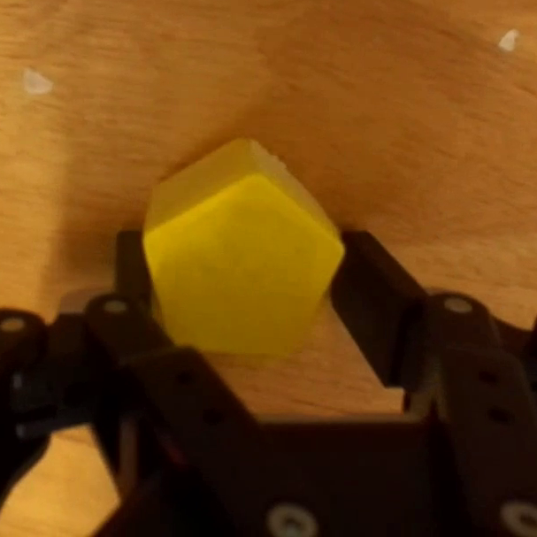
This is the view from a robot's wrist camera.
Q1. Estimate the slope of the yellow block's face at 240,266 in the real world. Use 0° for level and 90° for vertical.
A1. 4 degrees

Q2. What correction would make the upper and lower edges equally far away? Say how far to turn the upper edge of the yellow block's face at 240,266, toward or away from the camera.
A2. turn it away from the camera by 26 degrees

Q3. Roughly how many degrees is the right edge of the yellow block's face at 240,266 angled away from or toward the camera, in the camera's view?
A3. away by 5 degrees

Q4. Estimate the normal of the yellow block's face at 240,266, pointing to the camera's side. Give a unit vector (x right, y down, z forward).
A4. (0.12, 0.43, -0.89)

